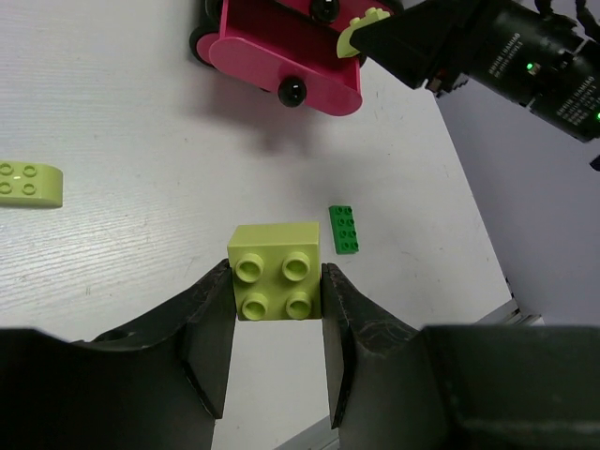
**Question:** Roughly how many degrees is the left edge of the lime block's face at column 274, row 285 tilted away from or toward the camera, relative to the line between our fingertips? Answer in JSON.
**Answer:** {"direction": "away", "degrees": 2}

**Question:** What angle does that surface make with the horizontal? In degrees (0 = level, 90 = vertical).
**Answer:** 48°.

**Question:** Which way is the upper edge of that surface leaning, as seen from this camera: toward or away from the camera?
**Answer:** Toward.

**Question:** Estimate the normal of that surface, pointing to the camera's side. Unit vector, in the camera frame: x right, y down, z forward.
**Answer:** x=-0.03, y=0.31, z=-0.95

